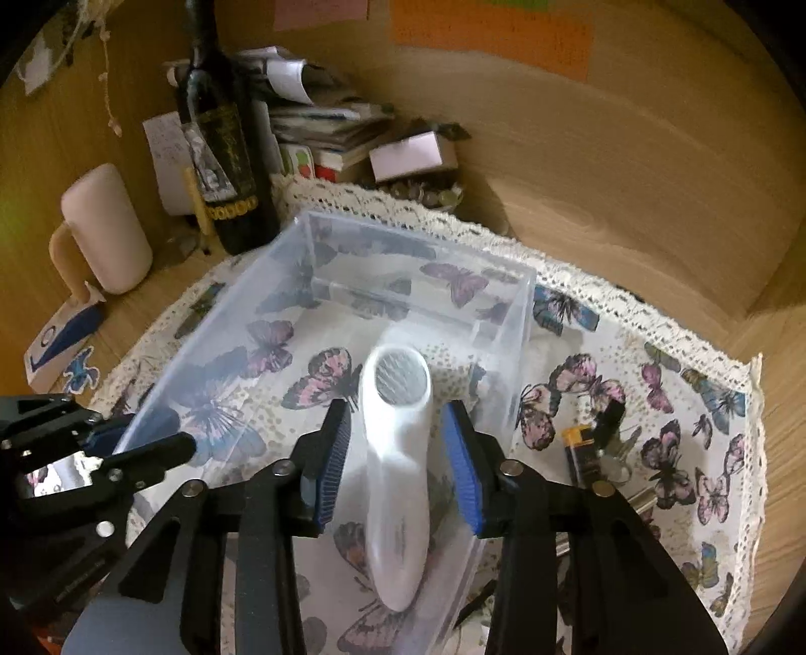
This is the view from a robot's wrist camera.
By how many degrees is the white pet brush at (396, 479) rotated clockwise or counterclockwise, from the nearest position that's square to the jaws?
0°.
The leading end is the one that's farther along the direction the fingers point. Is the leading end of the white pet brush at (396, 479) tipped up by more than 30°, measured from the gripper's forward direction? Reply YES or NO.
YES
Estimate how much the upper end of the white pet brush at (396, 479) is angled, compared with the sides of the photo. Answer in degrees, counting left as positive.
0
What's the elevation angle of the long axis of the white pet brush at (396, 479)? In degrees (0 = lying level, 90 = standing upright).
10°.
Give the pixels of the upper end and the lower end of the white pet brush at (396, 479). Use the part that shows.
(396, 343) and (397, 612)
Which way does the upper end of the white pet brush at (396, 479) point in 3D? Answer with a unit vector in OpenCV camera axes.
[-0.02, -0.88, 0.48]
